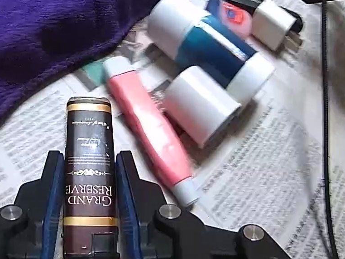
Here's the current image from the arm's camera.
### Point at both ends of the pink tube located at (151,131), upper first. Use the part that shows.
(109,58) and (191,204)

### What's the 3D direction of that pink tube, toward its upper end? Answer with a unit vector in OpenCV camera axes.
x=-0.50, y=-0.82, z=0.28

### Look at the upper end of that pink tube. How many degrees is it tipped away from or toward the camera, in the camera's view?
20° away

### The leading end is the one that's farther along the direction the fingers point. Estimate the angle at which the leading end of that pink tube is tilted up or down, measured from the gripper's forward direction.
40° up

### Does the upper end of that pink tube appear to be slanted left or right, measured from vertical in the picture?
left

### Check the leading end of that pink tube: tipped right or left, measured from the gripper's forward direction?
left

